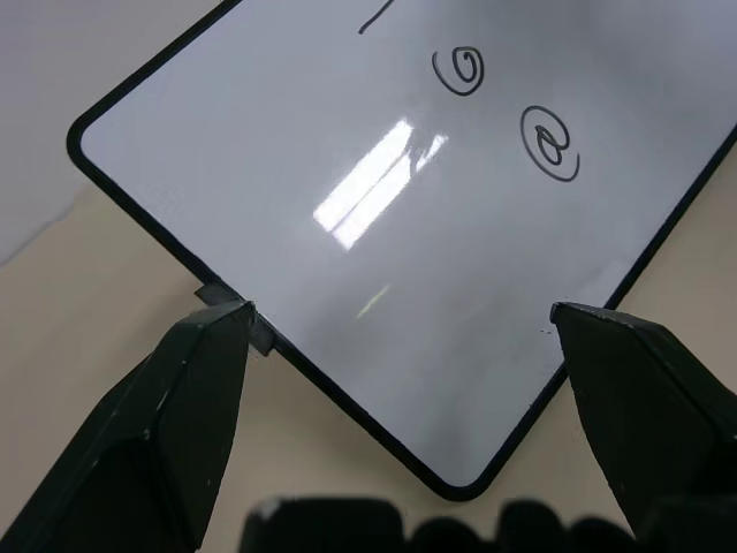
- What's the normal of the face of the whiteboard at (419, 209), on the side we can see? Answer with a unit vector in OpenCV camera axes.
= (0.12, -0.21, -0.97)
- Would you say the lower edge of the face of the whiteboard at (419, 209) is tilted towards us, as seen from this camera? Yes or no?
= Yes.
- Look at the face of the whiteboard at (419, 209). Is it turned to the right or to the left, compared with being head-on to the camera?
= Right.
